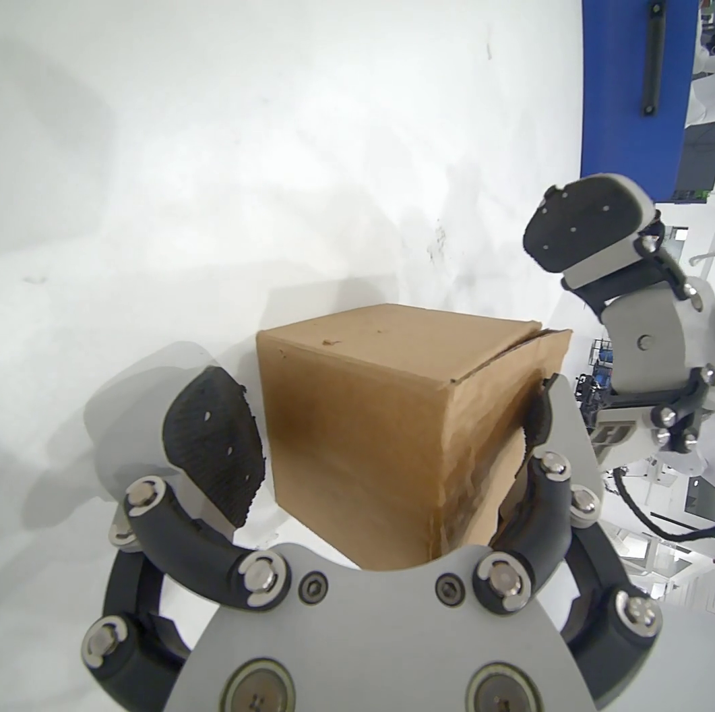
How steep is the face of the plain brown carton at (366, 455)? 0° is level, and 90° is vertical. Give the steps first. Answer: Normal (right, down, forward): (-0.62, 0.25, -0.74)
Up: (0.73, 0.20, -0.65)
Result: 86°.
